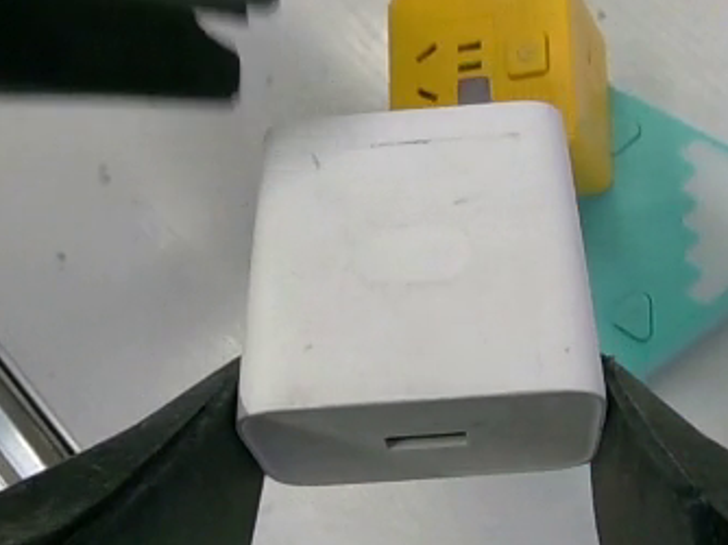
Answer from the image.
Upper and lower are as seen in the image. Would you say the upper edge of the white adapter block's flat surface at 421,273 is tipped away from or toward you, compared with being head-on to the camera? away
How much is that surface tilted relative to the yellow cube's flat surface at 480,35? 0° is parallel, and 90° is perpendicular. 28°
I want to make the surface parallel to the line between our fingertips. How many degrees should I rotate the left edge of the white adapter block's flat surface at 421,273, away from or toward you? turn it toward me by 3°
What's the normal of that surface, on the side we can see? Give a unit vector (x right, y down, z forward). [-0.15, -0.53, -0.84]
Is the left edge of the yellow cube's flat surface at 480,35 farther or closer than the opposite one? farther
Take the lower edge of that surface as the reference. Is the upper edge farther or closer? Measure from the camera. farther
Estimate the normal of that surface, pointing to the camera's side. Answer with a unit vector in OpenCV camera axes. [-0.45, -0.14, -0.88]
